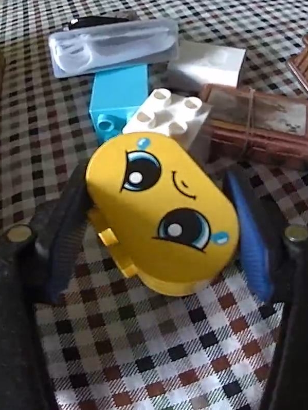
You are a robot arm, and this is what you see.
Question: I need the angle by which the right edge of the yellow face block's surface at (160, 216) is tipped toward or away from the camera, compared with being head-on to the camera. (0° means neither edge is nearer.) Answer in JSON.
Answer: {"direction": "toward", "degrees": 3}

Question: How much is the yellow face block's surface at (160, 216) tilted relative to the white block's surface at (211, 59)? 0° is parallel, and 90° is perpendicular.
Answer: 7°

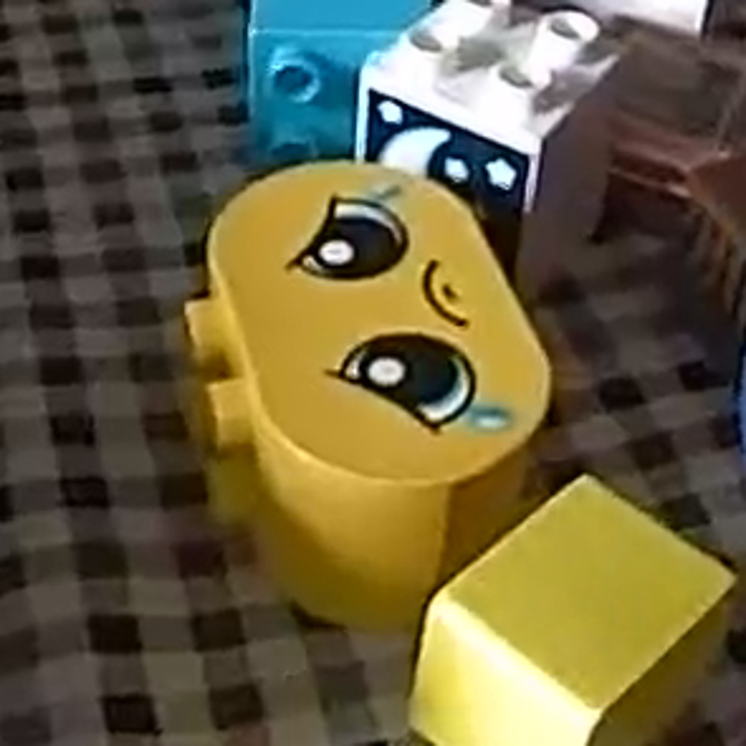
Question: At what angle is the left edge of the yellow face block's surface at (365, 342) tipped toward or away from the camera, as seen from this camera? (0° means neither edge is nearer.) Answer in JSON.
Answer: {"direction": "toward", "degrees": 3}

